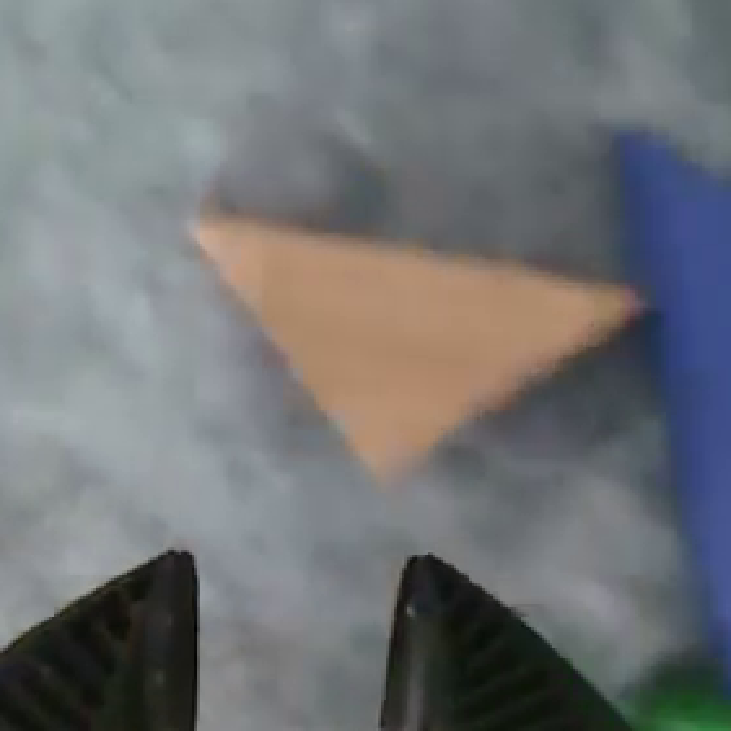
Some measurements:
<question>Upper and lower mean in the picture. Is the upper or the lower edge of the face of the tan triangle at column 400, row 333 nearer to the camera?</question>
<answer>The upper edge.</answer>
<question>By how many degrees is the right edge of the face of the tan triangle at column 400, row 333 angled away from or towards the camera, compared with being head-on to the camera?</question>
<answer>Away from the camera by 3 deg.</answer>
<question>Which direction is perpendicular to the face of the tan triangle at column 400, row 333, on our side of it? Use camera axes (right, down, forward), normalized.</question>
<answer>x=0.02, y=0.32, z=-0.95</answer>
